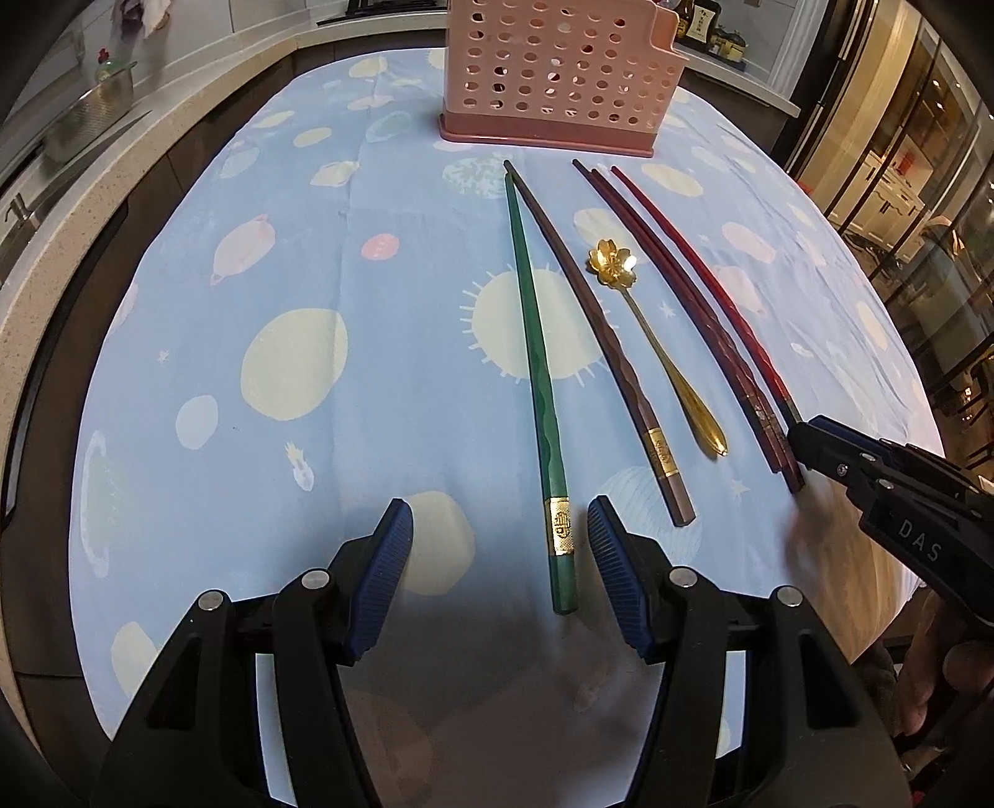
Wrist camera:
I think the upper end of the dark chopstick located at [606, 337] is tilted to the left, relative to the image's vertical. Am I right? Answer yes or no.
yes
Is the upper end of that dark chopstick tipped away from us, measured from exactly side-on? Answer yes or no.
yes
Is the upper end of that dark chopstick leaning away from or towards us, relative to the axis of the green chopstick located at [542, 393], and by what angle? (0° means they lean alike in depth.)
towards by 6°
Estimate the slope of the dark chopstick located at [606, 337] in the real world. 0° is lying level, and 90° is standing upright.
0°
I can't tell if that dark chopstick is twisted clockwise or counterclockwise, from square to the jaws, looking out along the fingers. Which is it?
CCW
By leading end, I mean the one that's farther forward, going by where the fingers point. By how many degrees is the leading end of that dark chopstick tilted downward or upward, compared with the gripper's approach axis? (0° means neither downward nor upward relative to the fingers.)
up by 50°
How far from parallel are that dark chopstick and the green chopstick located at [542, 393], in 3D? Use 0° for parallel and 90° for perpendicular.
12°
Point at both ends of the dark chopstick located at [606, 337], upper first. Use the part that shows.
[504, 161] and [686, 525]
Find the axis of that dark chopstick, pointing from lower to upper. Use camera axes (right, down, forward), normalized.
[-0.28, -0.88, 0.39]
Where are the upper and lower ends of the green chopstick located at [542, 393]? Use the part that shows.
[507, 174] and [566, 614]
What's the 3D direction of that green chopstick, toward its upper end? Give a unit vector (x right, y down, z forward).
[-0.07, -0.90, 0.43]
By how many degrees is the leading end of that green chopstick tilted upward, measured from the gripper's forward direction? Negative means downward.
49
